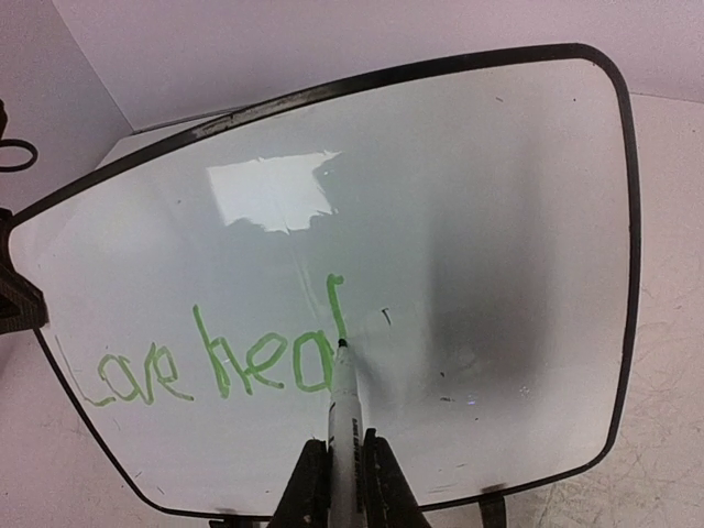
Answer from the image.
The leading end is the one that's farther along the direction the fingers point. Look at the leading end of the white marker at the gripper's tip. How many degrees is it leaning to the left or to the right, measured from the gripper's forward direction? 0 degrees
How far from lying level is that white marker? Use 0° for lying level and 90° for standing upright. 41 degrees
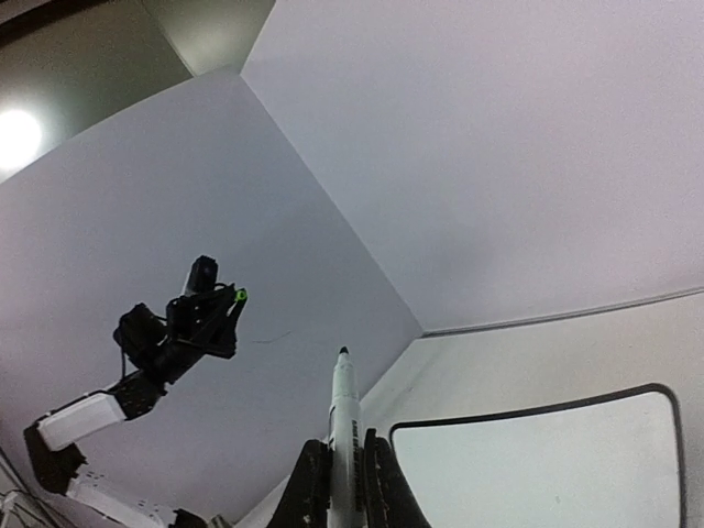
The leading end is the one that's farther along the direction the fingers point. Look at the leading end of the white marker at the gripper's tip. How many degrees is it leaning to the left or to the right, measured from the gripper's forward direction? 0 degrees
